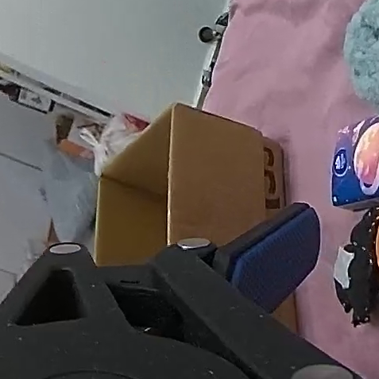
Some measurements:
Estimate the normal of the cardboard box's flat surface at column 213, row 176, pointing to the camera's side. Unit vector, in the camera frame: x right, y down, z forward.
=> (0.41, -0.36, -0.84)
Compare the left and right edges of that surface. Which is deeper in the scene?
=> the right edge
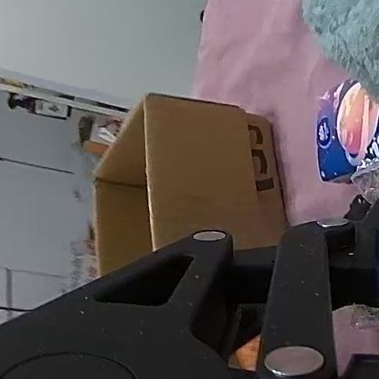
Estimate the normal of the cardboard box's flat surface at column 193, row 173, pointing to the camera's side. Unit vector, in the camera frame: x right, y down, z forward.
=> (0.29, -0.37, -0.88)
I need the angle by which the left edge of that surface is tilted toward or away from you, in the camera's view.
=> 19 degrees toward me
